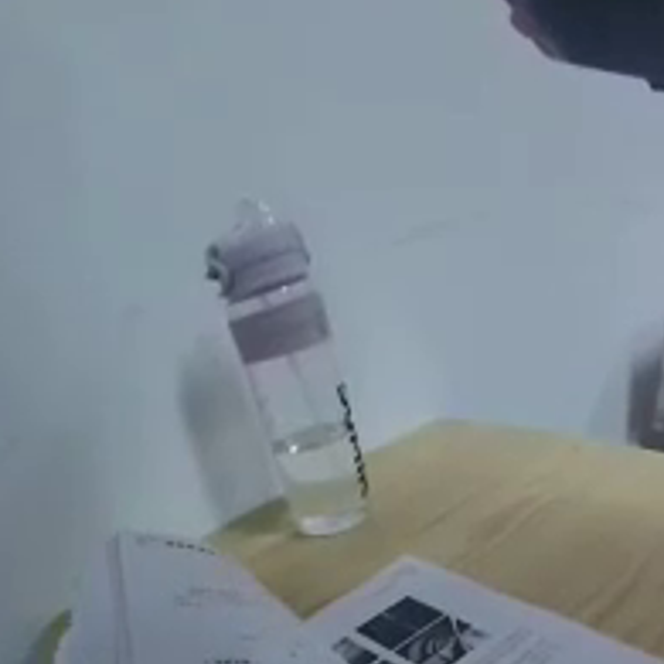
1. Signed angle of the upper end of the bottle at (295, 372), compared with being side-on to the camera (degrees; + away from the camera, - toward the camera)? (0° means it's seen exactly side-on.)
-7
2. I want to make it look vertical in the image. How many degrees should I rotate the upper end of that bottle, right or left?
turn it 14° right
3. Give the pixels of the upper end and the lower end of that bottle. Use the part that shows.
(246, 202) and (331, 532)
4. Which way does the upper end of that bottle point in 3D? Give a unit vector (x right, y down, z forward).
(-0.23, -0.97, -0.07)
